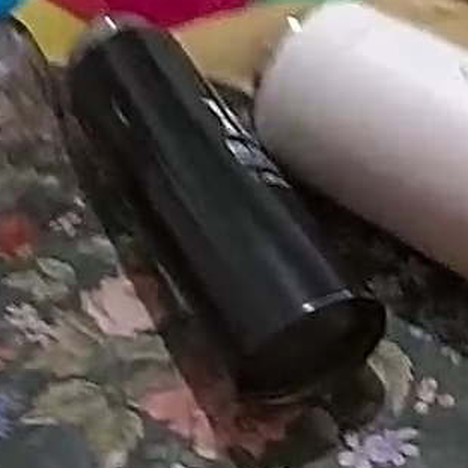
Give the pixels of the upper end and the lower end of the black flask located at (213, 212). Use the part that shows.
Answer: (92, 38) and (339, 382)
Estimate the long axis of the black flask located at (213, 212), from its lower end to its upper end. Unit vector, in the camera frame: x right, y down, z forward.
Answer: x=-0.46, y=-0.65, z=0.61
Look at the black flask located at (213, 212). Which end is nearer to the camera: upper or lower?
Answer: Lower
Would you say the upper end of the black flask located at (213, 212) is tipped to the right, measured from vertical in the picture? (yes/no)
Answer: No
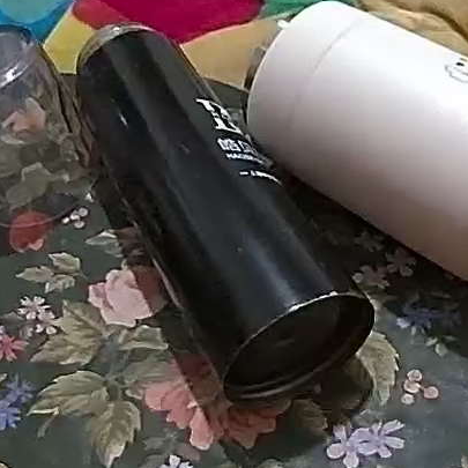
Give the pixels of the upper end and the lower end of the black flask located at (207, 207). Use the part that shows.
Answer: (107, 26) and (311, 385)
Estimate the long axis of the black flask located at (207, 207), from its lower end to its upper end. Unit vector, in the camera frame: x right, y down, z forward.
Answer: x=-0.41, y=-0.69, z=0.60
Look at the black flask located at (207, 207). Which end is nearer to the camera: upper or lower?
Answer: Lower
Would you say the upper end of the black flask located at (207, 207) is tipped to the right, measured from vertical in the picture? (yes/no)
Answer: No
